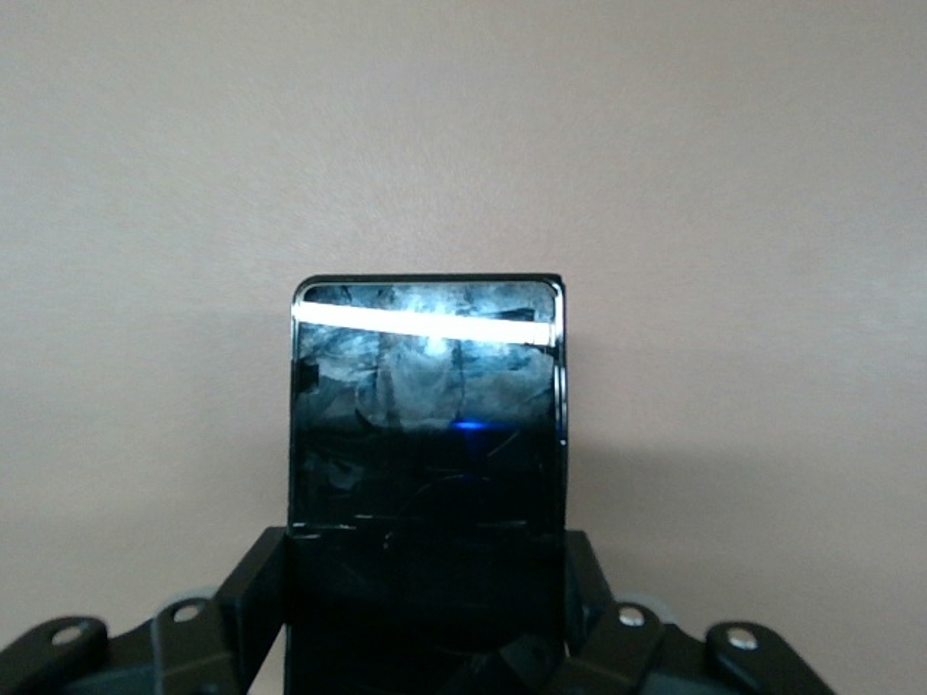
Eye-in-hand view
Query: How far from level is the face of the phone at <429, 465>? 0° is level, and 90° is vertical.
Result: 6°.
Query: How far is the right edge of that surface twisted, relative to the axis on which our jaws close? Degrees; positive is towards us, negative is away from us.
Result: 4
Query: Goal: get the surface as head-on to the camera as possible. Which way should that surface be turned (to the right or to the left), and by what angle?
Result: Turn it to the right by 8°.
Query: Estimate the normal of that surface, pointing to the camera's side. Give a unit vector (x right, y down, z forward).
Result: x=-0.07, y=-0.05, z=-1.00
